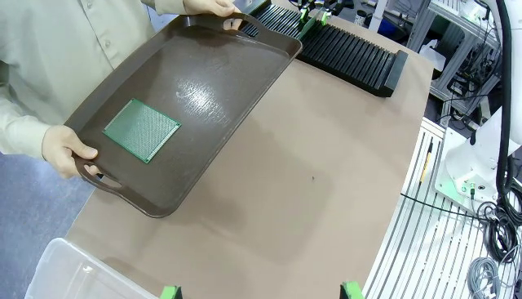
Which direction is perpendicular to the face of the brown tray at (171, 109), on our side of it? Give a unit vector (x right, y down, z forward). (-0.03, -0.52, -0.86)
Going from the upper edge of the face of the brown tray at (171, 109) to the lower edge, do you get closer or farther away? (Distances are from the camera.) closer
